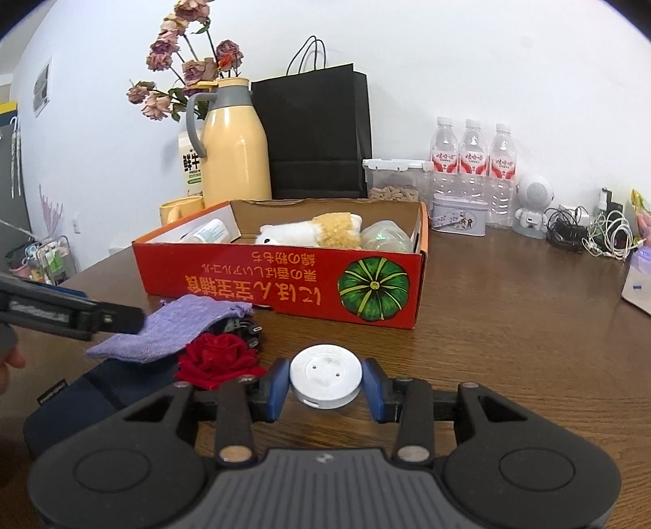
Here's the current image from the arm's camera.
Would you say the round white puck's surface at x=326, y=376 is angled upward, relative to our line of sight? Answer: Yep.
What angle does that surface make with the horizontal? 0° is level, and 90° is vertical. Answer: 7 deg.
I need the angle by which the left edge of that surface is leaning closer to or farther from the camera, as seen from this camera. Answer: Farther from the camera by 2 deg.
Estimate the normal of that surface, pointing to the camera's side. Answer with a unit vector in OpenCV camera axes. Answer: x=-0.02, y=-0.88, z=-0.47
